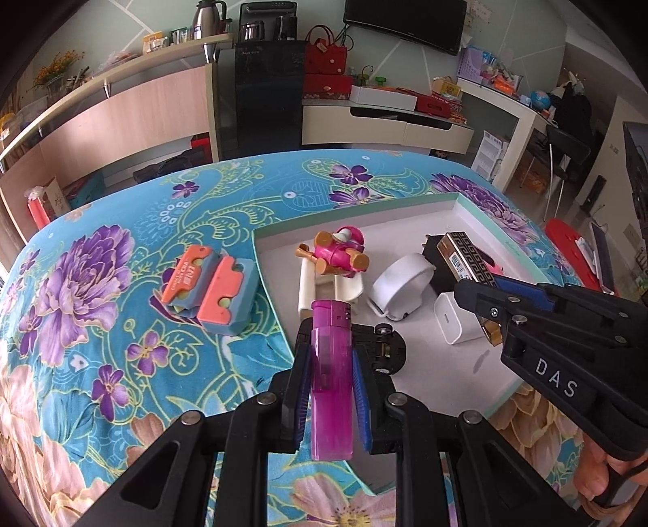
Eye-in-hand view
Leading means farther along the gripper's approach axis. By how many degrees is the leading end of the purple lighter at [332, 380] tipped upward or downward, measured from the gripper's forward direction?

up by 52 deg

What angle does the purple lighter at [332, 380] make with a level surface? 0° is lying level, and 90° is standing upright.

14 deg

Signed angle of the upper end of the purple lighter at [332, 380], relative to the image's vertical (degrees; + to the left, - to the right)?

-2

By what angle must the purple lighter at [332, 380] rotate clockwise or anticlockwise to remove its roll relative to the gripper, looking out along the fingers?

turn it anticlockwise by 2 deg

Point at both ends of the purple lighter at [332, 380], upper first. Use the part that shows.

[334, 300] and [329, 460]

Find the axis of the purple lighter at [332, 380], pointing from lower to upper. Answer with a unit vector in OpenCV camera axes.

x=0.04, y=-0.88, z=0.47

